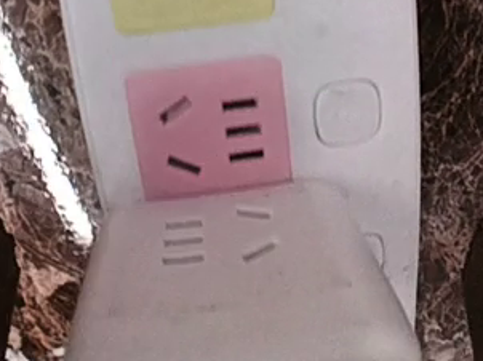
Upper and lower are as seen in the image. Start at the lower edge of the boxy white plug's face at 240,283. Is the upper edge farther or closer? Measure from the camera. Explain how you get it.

Normal (right, down, forward): x=-0.11, y=-0.83, z=-0.55
Result: farther

